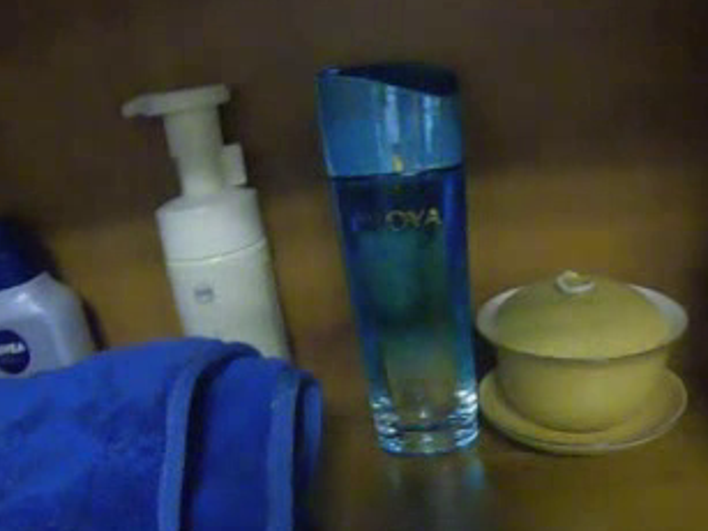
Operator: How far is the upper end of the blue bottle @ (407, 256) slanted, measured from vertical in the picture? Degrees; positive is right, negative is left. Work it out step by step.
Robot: Ends: upper (386, 63); lower (431, 451)
Result: -7
